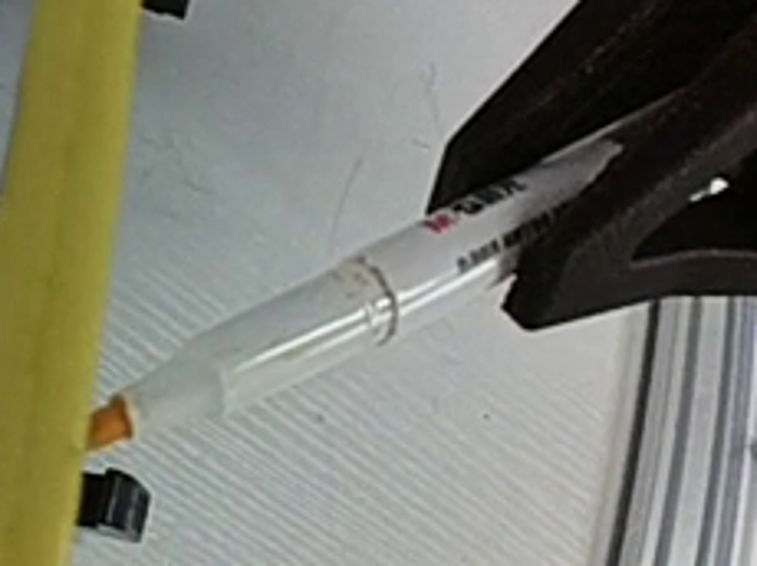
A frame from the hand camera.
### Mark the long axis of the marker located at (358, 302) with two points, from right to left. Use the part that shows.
(621, 150) and (87, 440)

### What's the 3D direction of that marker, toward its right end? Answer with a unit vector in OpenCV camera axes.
x=0.80, y=-0.42, z=0.43

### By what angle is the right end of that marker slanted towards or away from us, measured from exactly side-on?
away from us by 26°

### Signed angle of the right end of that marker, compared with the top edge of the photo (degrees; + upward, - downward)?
28

